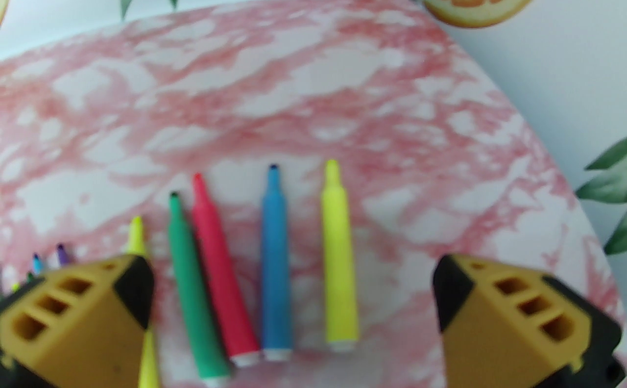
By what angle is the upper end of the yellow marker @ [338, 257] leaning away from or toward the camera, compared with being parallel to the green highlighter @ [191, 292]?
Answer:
Away by 4 degrees.
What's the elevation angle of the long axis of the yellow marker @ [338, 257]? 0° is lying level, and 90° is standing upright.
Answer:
0 degrees.
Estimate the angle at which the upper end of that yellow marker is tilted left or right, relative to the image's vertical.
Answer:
Left by 4 degrees.
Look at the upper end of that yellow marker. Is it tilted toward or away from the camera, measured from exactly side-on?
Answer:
Away.
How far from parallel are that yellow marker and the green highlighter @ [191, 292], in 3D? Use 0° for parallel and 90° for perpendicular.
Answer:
18 degrees.
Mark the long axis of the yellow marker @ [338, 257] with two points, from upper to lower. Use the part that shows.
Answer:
[330, 160] and [344, 351]
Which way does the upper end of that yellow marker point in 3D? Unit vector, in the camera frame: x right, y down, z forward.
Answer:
(-0.04, -0.85, 0.53)
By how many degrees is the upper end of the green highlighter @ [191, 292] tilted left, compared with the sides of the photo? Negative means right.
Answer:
13
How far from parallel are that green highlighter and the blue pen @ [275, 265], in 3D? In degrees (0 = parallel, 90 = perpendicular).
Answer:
16 degrees.
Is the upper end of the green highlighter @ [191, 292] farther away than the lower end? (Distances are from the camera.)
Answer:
Yes.
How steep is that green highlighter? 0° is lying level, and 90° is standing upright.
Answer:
0 degrees.
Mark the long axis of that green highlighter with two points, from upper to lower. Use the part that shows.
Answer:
[174, 192] and [218, 386]
